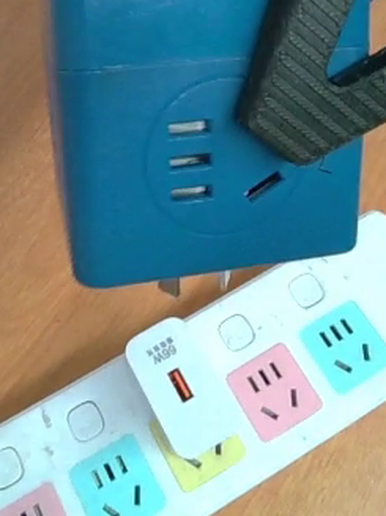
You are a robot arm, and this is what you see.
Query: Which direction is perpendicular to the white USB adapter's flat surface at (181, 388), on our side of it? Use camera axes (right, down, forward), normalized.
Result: [0.07, -0.27, -0.96]
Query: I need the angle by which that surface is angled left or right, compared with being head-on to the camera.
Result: 3° right
